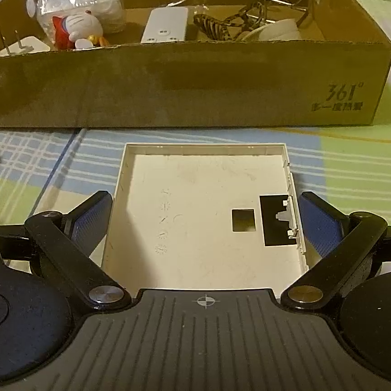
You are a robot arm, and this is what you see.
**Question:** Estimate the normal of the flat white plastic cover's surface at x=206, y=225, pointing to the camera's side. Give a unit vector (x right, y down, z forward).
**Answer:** (-0.04, -0.52, -0.86)

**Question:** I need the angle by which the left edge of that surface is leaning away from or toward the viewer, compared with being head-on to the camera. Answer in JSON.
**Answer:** {"direction": "away", "degrees": 1}

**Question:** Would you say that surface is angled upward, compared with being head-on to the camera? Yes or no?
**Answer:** Yes

